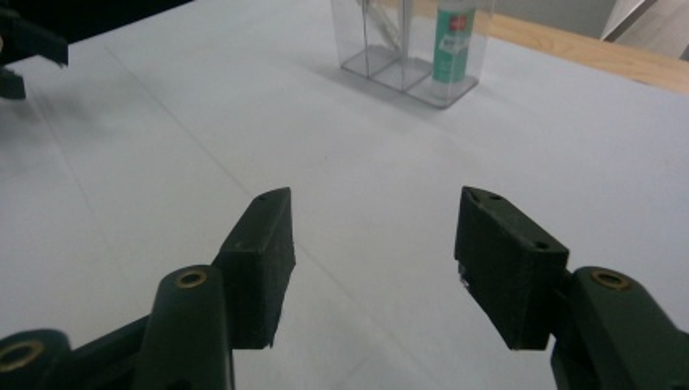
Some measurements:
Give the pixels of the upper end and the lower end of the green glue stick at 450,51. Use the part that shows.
456,0 and 444,98

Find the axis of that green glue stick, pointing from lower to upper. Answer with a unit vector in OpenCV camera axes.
x=-0.09, y=-0.68, z=-0.73

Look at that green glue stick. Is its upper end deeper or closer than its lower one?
closer

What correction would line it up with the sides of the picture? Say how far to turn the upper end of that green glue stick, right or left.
turn it 7° left

